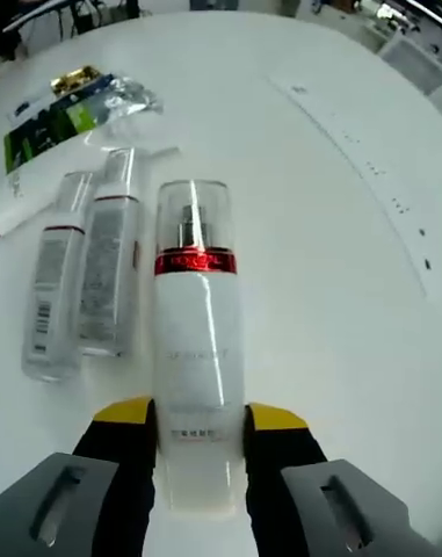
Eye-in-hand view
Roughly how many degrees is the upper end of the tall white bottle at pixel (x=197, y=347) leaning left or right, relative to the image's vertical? Left by 3°.
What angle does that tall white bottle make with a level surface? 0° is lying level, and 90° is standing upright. 1°.
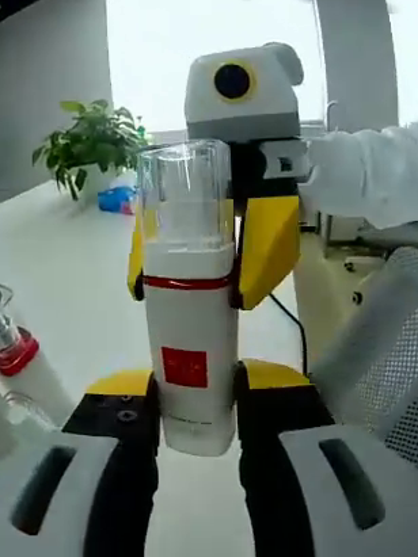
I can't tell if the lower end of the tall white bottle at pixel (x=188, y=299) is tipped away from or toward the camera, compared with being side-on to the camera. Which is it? Away from the camera.
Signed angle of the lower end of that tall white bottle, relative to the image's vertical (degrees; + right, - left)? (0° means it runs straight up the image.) 3
